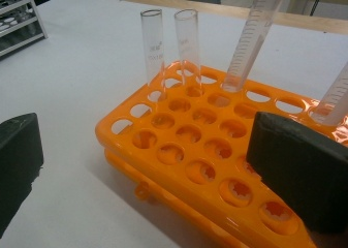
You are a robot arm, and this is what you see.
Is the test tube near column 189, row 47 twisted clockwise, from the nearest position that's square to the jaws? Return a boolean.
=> False
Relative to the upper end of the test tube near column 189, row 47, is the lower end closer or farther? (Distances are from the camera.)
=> Farther
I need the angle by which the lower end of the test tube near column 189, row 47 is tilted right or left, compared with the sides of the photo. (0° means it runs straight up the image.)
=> Right by 5°
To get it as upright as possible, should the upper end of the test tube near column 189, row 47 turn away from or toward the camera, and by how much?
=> Turn it away from the camera by 2°
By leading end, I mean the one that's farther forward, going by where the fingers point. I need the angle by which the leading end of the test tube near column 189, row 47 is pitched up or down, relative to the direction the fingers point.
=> Down by 61°
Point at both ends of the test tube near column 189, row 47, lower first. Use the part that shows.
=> column 192, row 83 and column 185, row 9
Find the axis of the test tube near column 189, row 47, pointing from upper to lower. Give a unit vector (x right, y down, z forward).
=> (0.13, 0.66, 0.74)
